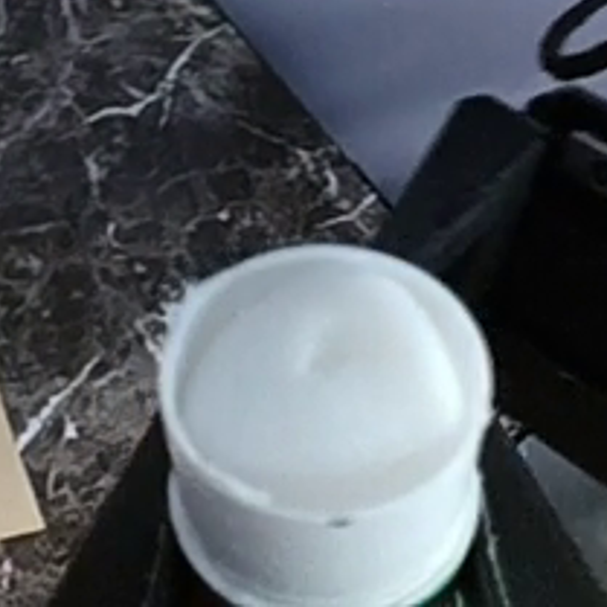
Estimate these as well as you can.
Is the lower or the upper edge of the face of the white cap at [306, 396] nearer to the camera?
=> the lower edge
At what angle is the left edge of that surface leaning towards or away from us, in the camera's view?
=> 0 degrees
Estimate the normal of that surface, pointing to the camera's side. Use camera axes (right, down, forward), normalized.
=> (-0.01, -0.34, -0.94)
